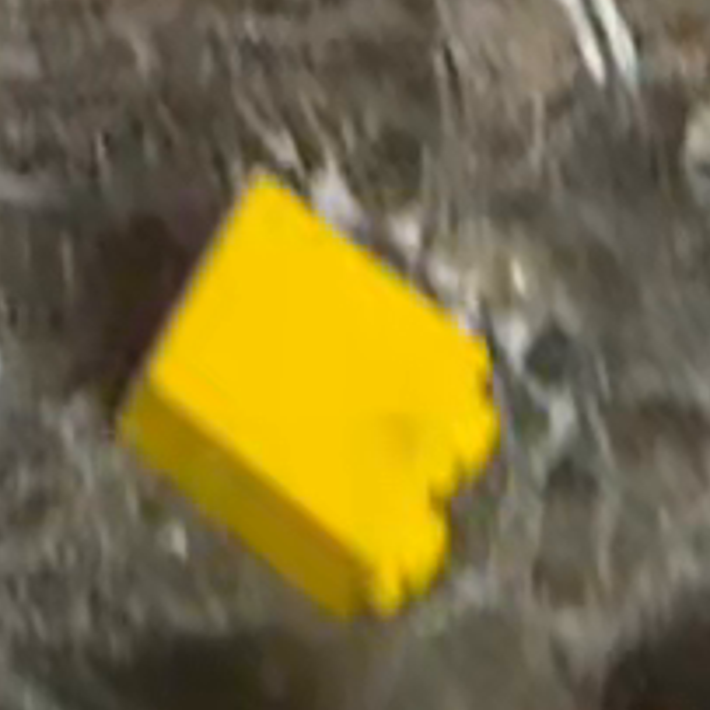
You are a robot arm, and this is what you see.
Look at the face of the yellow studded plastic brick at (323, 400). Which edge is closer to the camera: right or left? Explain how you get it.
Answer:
Normal (right, down, forward): [0.24, -0.23, -0.94]
Result: The left edge
